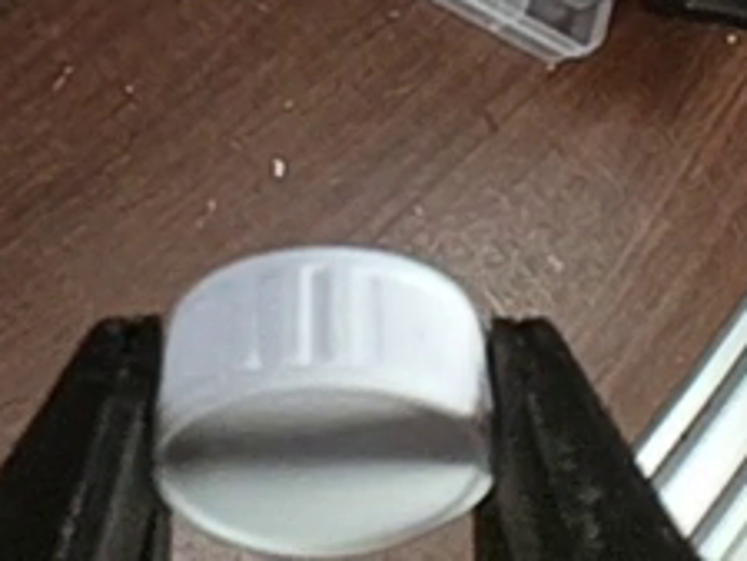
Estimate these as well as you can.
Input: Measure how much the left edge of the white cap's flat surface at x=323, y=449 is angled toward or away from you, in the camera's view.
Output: toward by 2°
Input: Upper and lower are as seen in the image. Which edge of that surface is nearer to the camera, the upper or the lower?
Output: upper
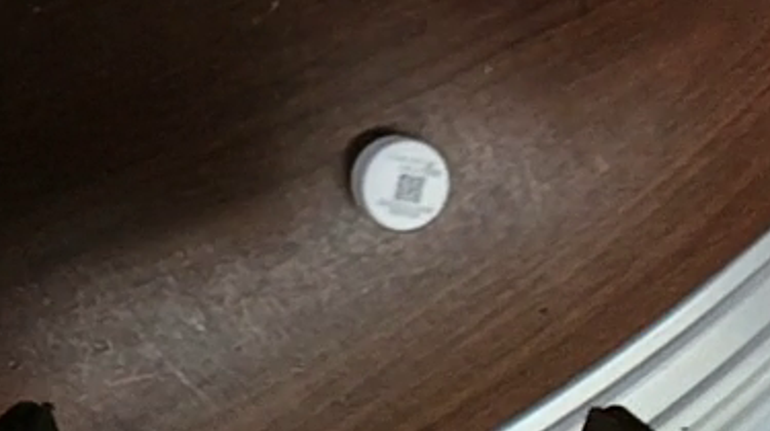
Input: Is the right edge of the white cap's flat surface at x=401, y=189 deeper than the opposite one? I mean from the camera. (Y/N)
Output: Y
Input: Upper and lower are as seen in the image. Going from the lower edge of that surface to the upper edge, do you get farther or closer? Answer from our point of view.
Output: closer
